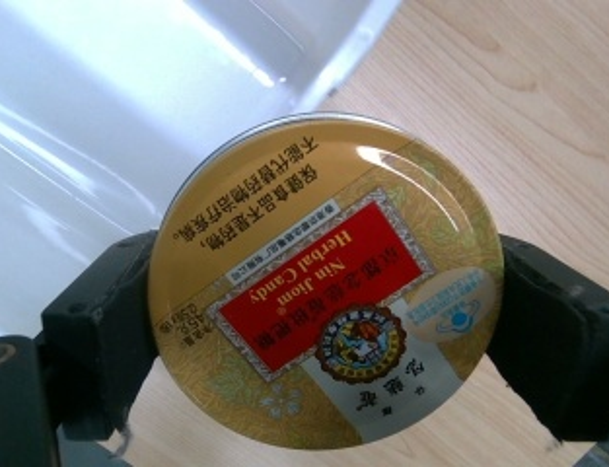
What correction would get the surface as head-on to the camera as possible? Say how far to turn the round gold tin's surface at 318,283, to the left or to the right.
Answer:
turn it 7 degrees left
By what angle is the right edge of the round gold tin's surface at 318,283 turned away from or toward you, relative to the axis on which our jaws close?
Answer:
2 degrees away
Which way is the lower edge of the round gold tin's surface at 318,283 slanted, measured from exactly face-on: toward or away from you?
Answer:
away
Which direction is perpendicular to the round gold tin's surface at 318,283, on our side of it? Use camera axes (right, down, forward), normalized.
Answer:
(0.08, 0.23, -0.97)
